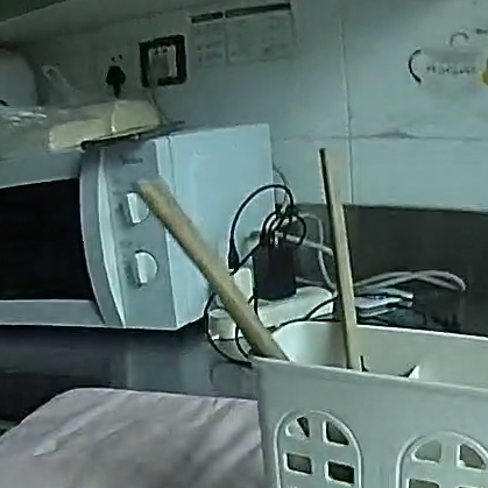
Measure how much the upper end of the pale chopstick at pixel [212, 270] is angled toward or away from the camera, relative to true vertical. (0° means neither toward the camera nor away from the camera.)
2 degrees toward the camera.
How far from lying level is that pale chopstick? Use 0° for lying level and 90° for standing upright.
62 degrees.
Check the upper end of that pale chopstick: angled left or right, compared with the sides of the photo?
Left.
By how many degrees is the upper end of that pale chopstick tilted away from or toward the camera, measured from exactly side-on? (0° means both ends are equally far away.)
12 degrees toward the camera.
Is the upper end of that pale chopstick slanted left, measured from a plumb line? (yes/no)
Yes.
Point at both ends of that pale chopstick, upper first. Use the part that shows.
[144, 178] and [278, 364]
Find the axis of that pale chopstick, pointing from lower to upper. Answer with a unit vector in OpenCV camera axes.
[-0.55, -0.81, -0.20]
